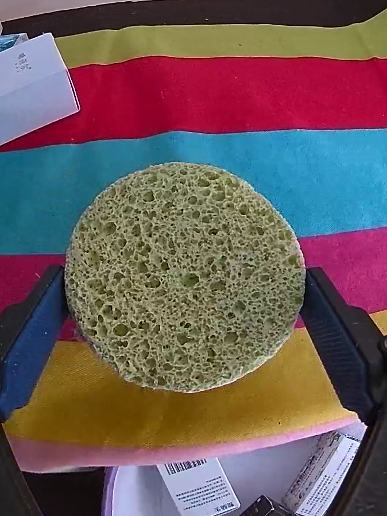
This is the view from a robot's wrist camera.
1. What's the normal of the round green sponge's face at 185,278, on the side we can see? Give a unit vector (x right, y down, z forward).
[0.03, -0.30, -0.95]
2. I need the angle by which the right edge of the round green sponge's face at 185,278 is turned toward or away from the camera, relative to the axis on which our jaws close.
0 degrees
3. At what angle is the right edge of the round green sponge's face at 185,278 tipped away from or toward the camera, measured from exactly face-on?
0 degrees
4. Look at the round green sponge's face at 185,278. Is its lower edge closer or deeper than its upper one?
Closer
